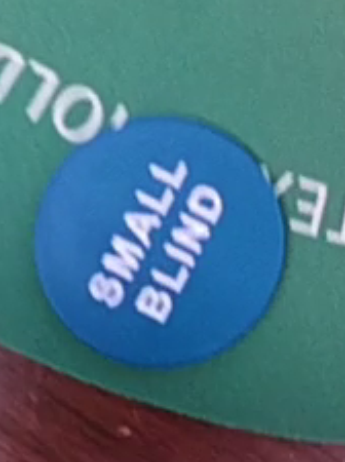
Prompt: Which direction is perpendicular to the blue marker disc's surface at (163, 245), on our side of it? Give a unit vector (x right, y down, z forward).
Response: x=0.13, y=-0.02, z=-0.99

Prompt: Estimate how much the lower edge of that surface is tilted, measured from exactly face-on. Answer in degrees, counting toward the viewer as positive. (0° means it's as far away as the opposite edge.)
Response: 0

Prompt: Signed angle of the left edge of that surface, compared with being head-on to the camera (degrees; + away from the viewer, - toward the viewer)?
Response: -6

